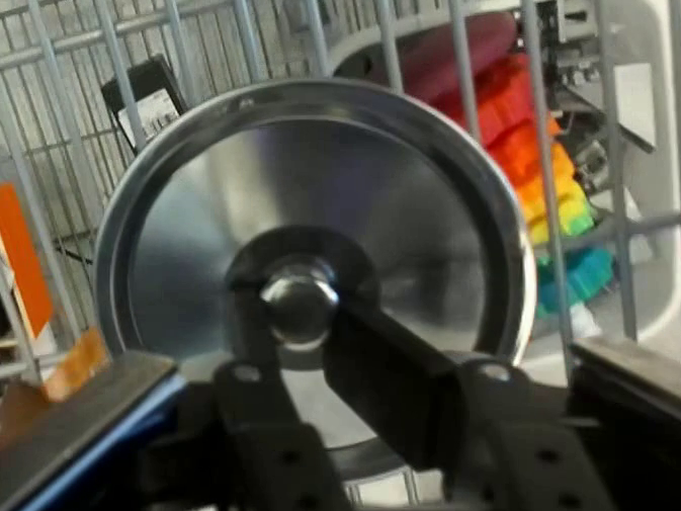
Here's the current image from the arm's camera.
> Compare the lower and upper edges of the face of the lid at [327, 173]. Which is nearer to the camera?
upper
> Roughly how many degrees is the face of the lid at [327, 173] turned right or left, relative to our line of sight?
right by 6 degrees
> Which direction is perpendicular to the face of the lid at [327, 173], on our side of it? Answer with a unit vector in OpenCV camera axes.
[0.12, 0.25, -0.96]
